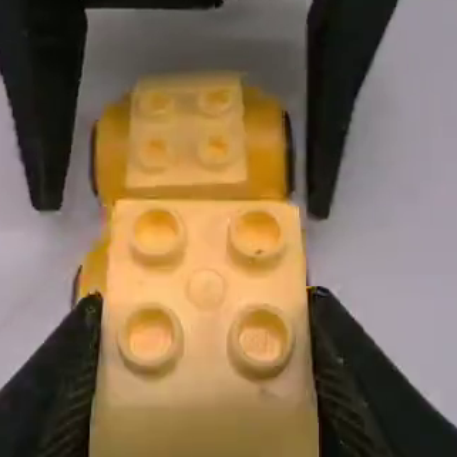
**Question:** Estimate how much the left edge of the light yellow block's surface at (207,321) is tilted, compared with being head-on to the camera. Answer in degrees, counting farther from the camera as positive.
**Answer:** -2

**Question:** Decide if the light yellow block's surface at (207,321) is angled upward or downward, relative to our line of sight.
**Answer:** Up

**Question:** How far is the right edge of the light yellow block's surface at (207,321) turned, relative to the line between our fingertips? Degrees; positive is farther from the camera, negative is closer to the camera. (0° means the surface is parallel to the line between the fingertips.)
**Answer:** 2

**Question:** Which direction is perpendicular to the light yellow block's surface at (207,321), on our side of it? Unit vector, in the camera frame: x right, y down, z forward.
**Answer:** (0.06, -0.39, -0.92)

